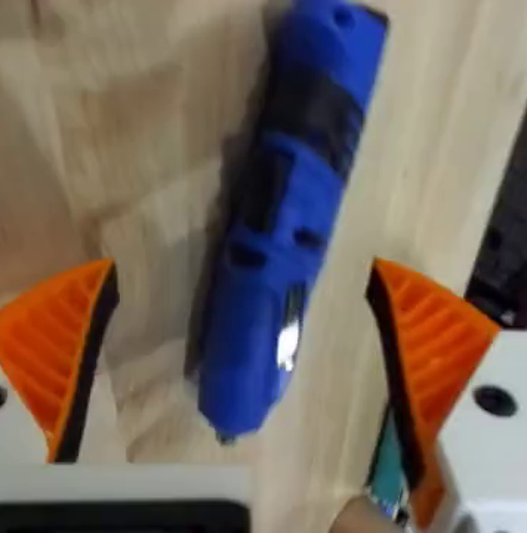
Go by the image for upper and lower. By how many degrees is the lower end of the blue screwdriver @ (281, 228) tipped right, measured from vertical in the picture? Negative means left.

-17

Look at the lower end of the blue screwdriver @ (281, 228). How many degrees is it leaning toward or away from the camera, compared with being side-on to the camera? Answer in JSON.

{"direction": "away", "degrees": 13}

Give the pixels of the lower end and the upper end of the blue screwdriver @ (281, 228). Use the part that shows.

(217, 440) and (348, 1)

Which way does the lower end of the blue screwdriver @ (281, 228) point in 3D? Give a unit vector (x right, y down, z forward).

(-0.27, 0.92, 0.27)

